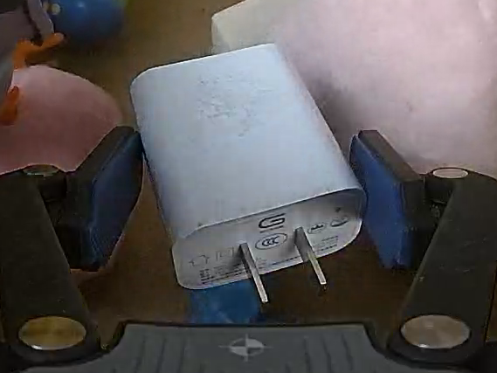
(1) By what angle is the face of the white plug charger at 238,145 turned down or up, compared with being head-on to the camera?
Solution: Up by 39 deg.
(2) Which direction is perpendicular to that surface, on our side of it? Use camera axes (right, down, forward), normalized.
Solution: [-0.04, -0.57, -0.82]
